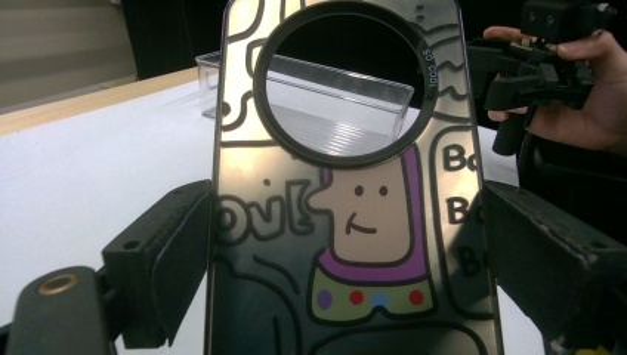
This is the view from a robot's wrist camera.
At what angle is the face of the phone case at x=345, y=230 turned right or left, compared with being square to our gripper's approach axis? 0 degrees
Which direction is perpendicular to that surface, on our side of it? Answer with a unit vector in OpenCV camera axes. (0.00, -0.23, -0.97)
